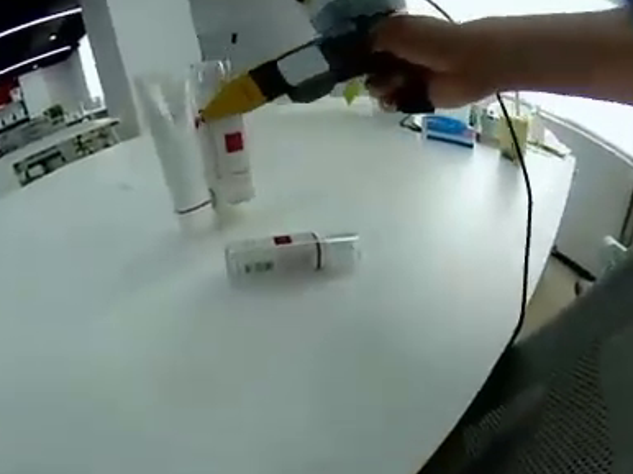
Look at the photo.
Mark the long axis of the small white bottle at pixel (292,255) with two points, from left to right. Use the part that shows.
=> (226,261) and (359,251)
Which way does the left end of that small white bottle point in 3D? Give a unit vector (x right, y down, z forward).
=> [-0.98, 0.07, -0.21]
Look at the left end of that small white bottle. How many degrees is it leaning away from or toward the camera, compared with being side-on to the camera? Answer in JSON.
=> {"direction": "toward", "degrees": 8}
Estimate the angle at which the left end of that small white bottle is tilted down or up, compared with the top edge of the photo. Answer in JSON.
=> {"direction": "down", "degrees": 4}
